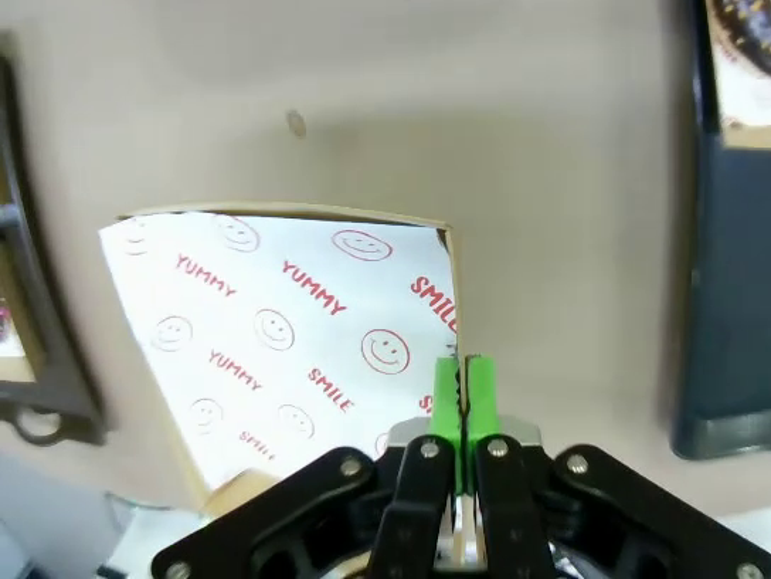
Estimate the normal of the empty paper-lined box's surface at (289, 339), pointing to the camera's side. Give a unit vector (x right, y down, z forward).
(-0.29, 0.42, -0.86)
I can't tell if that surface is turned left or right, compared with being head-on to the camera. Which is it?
Left.
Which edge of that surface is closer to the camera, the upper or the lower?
The upper edge.
